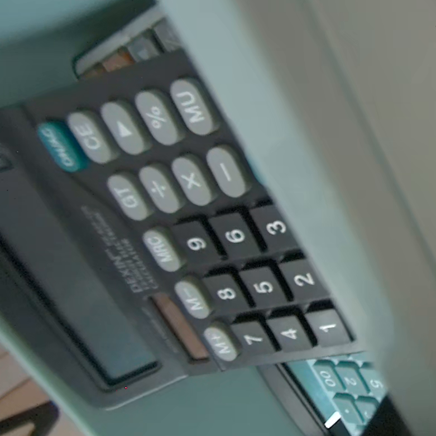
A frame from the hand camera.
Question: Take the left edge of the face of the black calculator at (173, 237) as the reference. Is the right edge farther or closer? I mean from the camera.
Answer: closer

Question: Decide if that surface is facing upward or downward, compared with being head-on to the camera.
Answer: downward

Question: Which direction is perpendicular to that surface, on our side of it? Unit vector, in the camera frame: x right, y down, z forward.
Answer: x=-0.66, y=0.45, z=-0.60

